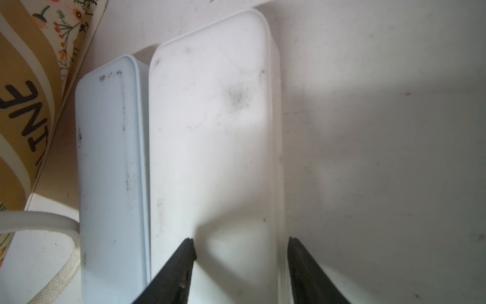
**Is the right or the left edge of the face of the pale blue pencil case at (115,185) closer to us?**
Right

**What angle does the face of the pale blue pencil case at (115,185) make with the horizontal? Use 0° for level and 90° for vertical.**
2°

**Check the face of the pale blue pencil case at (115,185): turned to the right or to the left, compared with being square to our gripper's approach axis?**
Left

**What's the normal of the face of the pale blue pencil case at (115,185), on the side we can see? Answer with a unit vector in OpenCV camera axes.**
x=-0.38, y=-0.01, z=-0.92

